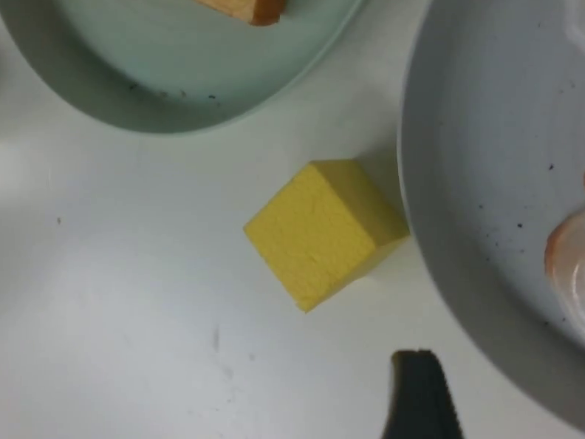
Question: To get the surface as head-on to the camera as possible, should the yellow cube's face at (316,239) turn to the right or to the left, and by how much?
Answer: turn it 25 degrees right

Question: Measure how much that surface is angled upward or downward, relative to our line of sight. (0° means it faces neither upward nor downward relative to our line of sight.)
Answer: 8 degrees down

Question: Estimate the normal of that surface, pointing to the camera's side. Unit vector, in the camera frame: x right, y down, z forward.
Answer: [-0.46, 0.10, -0.88]

